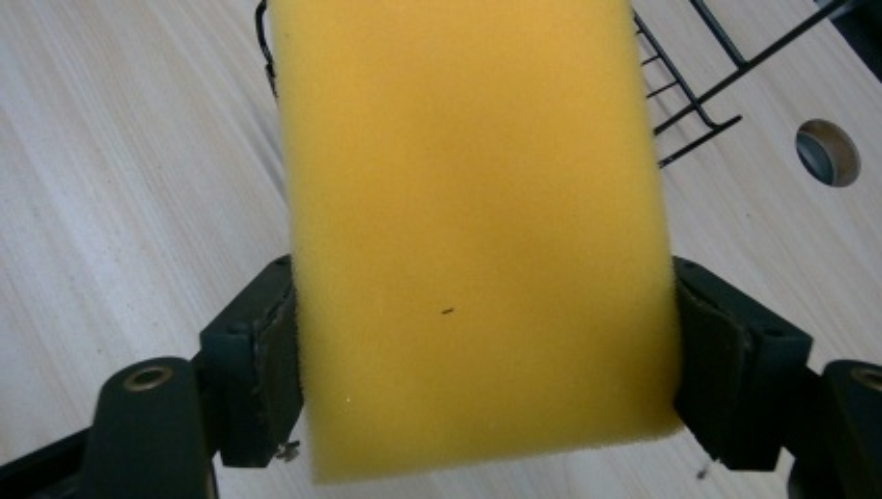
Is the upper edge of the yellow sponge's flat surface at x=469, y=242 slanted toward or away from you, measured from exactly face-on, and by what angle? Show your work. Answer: Normal (right, down, forward): [0.04, -0.05, -1.00]
Result: away by 4 degrees
